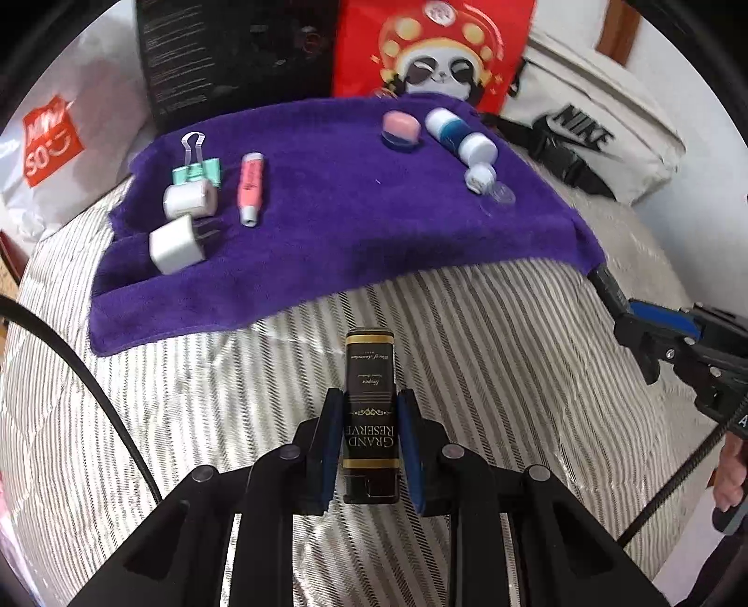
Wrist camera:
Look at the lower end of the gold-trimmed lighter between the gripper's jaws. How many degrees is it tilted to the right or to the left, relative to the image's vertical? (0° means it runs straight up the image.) Left by 1 degree.
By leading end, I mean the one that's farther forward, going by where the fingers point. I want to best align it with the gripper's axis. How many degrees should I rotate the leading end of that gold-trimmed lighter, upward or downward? Turn it down by 51 degrees.
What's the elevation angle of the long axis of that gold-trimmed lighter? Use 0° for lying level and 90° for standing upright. 4 degrees.
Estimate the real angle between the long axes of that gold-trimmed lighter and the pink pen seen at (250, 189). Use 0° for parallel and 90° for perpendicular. 14 degrees.
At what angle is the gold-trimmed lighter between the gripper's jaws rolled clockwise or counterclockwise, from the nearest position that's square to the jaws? CW by 1 degree.
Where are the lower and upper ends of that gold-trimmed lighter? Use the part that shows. (367, 504) and (370, 327)
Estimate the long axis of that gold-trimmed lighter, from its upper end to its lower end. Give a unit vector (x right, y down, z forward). x=-0.01, y=0.89, z=-0.46
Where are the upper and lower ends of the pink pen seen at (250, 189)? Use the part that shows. (254, 152) and (248, 227)
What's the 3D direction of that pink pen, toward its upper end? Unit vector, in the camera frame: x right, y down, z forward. x=-0.23, y=-0.88, z=0.42
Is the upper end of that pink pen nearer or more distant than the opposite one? More distant.
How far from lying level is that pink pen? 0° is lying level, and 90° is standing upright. 4 degrees.
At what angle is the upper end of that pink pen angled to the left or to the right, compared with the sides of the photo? Right by 4 degrees.
